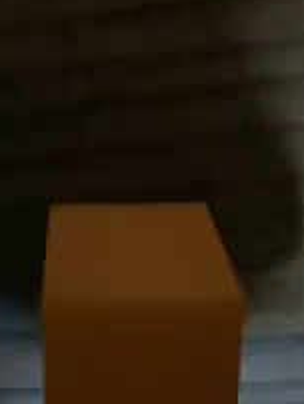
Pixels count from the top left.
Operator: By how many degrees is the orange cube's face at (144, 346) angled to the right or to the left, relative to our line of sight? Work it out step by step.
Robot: Normal (right, down, forward): [0.07, 0.38, -0.92]
Result: 4° to the right
